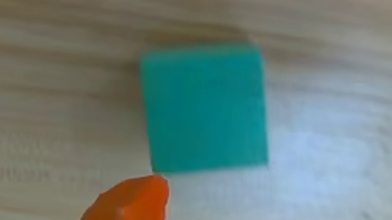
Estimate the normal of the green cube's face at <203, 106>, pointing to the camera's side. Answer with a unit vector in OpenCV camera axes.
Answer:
x=0.01, y=0.18, z=-0.98
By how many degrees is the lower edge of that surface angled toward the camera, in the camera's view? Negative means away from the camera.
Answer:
-10
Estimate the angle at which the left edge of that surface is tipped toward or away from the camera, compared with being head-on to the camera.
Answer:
toward by 1°
